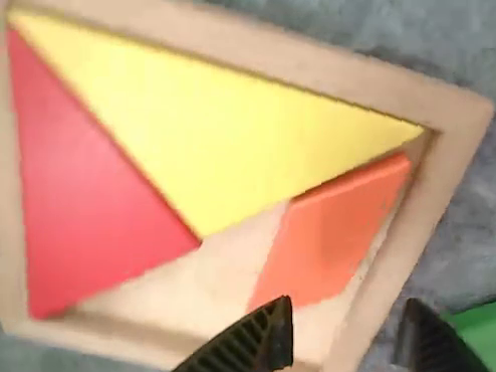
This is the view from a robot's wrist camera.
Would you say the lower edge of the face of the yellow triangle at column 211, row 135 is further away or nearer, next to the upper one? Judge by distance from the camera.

further away

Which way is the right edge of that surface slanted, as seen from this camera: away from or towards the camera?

towards

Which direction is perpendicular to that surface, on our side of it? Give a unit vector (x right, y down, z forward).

(-0.16, 0.46, -0.87)

